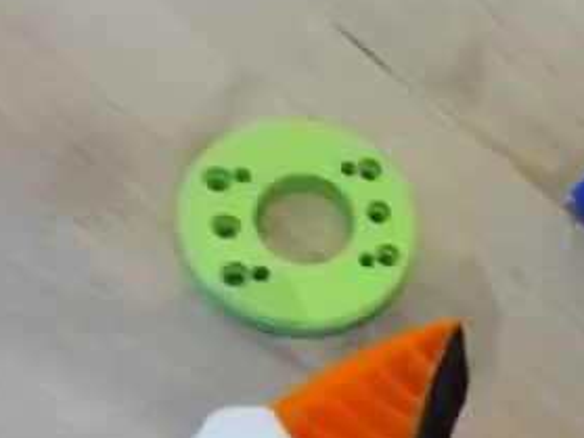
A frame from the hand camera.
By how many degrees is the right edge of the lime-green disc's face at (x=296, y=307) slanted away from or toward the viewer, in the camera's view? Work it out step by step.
Normal (right, down, forward): (0.08, -0.32, -0.95)
Result: 4 deg away from the viewer
